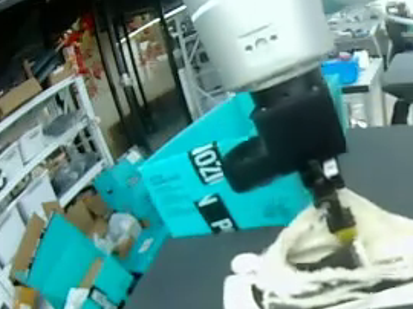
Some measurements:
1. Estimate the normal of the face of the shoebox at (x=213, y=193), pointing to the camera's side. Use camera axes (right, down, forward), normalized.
(-0.45, 0.43, -0.78)
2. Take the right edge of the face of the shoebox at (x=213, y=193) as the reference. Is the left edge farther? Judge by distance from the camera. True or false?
true
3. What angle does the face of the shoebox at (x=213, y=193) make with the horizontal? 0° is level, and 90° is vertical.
89°
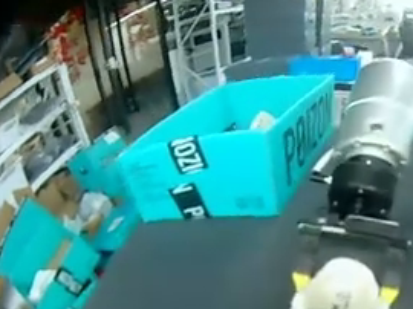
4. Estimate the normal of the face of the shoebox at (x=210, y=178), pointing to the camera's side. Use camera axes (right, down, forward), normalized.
(-0.41, 0.45, -0.79)
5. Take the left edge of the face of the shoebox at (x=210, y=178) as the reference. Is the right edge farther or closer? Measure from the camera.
closer
